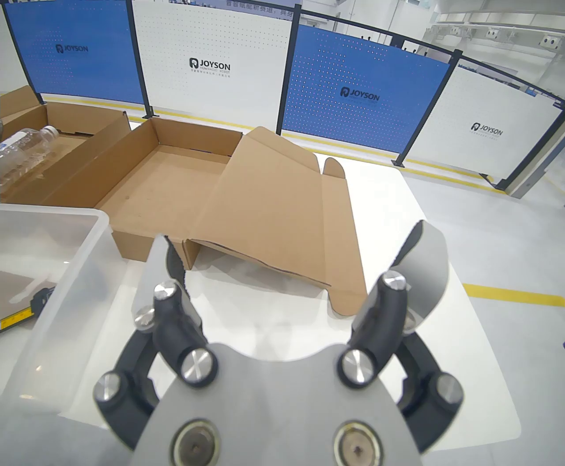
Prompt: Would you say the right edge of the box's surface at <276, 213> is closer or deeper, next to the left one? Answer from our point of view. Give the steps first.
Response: Normal (right, down, forward): x=0.43, y=-0.58, z=-0.70
Result: Deeper

